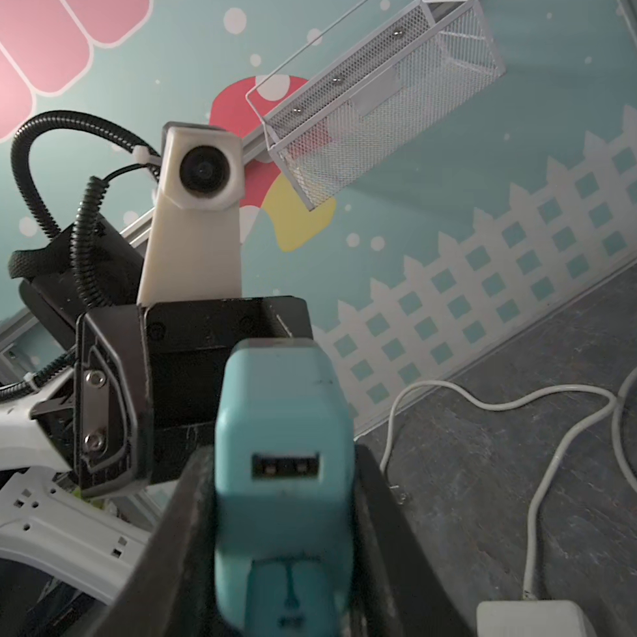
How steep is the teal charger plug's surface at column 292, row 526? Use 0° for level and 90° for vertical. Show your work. Normal (right, down, forward): [0.08, 0.10, -0.99]
Up: [-0.56, -0.73, -0.40]
Result: 74°
